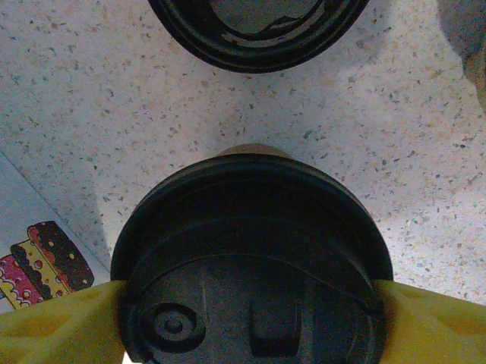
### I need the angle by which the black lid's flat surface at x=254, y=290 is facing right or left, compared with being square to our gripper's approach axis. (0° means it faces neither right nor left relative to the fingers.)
3° left

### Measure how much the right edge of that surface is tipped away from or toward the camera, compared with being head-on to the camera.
2° toward

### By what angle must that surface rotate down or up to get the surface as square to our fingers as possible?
turn it 7° down

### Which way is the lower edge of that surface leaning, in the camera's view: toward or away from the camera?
away

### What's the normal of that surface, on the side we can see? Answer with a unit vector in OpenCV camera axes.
x=-0.06, y=0.32, z=-0.95

